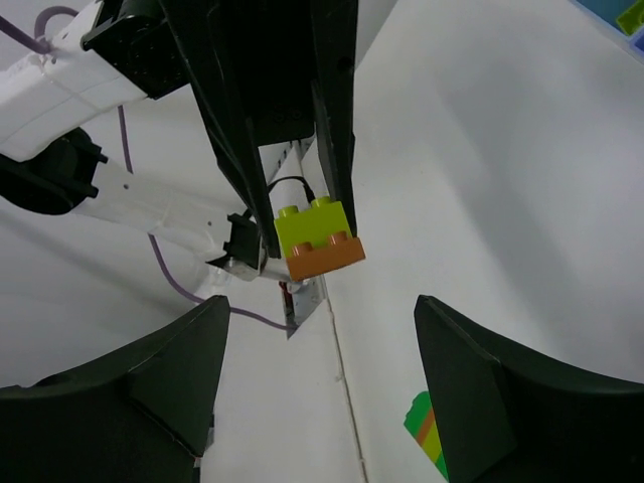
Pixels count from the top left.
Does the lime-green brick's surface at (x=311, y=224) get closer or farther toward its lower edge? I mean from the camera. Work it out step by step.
Normal (right, down, forward): (0.01, -0.28, -0.96)
Result: closer
